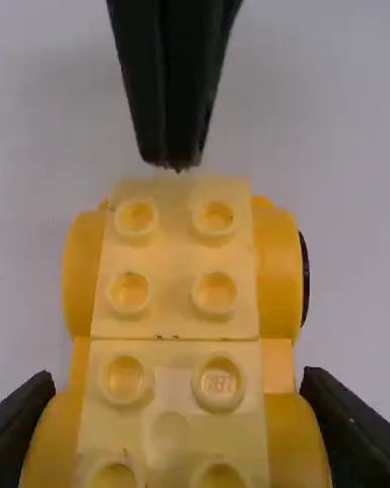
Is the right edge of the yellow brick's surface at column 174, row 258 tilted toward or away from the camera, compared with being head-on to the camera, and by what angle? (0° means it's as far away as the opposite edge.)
toward the camera by 3 degrees
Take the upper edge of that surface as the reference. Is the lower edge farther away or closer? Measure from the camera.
closer
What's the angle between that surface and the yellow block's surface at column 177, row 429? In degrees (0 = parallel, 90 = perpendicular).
0 degrees
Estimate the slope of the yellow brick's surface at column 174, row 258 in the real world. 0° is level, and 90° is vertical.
2 degrees
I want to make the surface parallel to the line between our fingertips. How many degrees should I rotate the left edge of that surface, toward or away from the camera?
turn it toward the camera by 2 degrees
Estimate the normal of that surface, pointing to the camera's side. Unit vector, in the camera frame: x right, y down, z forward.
[0.00, -0.46, -0.89]
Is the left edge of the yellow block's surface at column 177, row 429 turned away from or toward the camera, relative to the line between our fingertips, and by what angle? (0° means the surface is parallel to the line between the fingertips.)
away from the camera by 2 degrees
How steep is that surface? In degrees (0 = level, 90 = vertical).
2 degrees
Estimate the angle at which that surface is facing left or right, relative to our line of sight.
left by 2 degrees
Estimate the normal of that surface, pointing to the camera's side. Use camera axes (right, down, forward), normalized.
[0.00, -0.46, -0.89]
